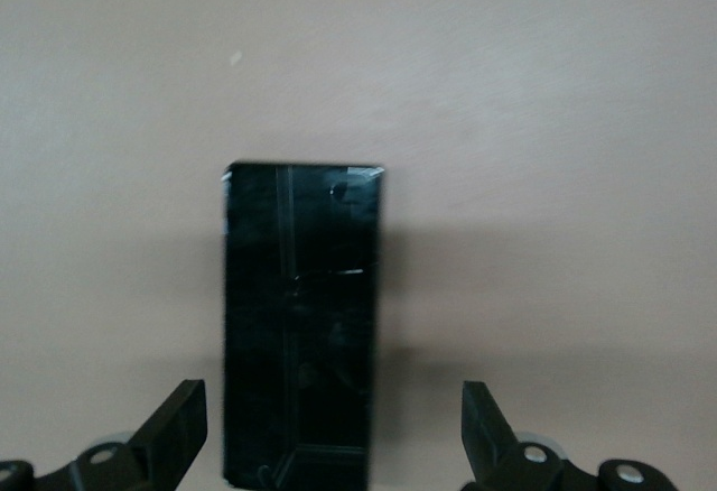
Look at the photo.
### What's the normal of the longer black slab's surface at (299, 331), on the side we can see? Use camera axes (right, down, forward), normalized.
[-0.09, 0.13, -0.99]

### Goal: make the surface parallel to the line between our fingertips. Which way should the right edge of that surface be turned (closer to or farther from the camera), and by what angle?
turn it farther from the camera by 4°

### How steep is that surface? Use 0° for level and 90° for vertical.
1°

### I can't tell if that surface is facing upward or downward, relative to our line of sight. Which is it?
down

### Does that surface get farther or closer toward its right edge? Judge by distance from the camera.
closer

